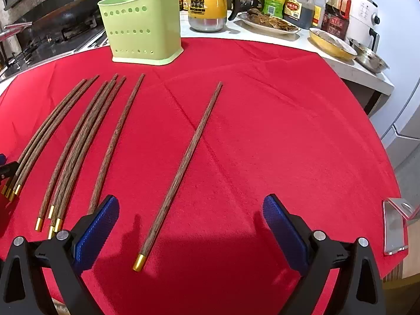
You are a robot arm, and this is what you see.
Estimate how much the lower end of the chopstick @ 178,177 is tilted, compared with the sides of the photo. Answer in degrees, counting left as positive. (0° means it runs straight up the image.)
24

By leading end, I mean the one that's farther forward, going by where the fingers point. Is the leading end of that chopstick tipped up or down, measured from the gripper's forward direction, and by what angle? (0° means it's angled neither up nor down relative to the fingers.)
40 degrees up

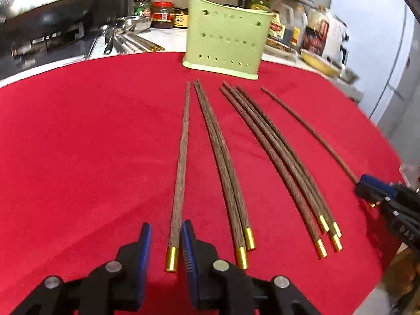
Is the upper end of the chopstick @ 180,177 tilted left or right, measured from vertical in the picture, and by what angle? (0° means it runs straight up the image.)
5 degrees right

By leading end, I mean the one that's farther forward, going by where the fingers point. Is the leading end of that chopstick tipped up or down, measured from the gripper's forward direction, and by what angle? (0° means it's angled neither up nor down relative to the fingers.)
38 degrees up

